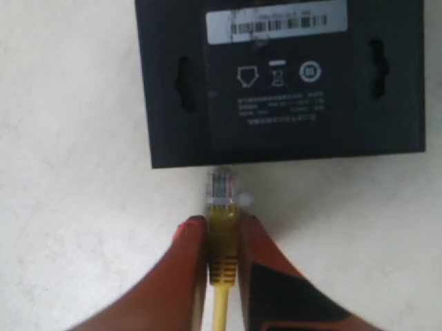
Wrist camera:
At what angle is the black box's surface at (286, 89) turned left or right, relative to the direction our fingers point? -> 5° left
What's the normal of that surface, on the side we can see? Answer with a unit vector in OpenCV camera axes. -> [-0.07, 0.16, -0.98]
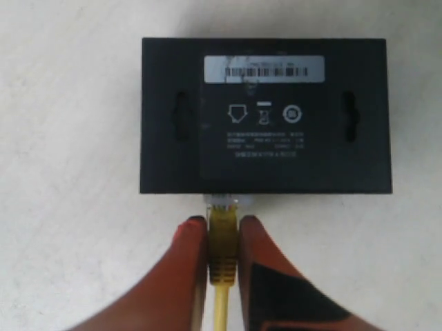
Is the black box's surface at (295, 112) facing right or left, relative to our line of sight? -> right
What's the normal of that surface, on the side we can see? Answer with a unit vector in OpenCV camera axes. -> [0.13, 0.05, -0.99]
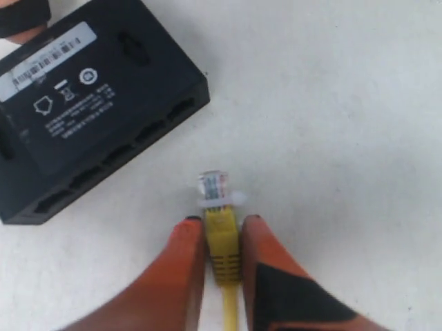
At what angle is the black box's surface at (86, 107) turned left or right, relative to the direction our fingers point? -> 2° left
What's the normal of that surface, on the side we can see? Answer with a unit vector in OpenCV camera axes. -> [-0.02, -0.17, -0.99]
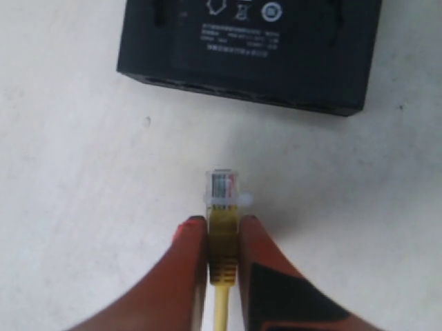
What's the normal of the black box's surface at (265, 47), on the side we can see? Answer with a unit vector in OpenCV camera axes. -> [-0.17, 0.05, -0.98]
